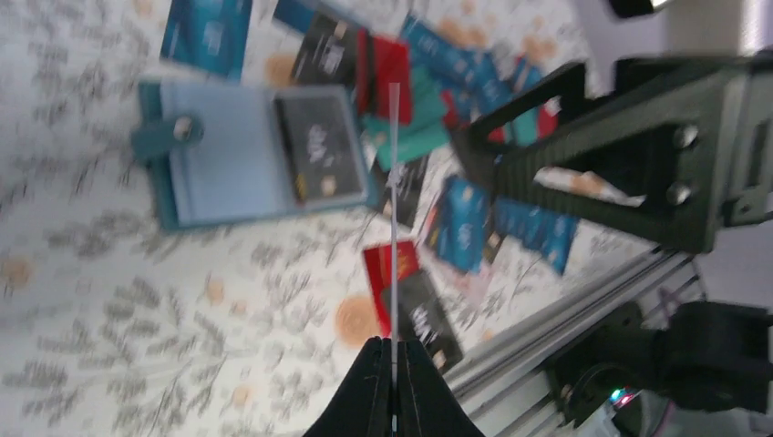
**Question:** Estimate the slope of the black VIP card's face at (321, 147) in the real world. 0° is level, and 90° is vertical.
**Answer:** 8 deg

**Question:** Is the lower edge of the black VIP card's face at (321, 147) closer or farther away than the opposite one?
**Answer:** closer

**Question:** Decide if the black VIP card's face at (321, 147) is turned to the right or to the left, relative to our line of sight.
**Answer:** right

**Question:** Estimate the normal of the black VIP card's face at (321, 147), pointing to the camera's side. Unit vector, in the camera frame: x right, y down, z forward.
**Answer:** (0.40, -0.21, -0.89)

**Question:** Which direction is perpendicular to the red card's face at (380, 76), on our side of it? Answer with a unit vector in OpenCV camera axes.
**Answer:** (0.47, -0.25, -0.85)

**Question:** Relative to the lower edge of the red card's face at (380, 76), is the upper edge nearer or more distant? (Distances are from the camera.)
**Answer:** more distant

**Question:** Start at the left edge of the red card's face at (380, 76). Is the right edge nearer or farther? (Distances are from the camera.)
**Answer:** farther

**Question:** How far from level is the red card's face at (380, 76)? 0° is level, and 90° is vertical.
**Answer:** 4 deg

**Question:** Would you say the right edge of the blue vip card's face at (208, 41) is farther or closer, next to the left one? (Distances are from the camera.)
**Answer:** farther

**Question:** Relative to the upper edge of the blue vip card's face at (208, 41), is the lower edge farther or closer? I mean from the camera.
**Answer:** closer

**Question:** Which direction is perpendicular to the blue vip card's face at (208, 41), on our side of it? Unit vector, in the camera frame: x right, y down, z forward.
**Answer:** (0.52, -0.22, -0.82)

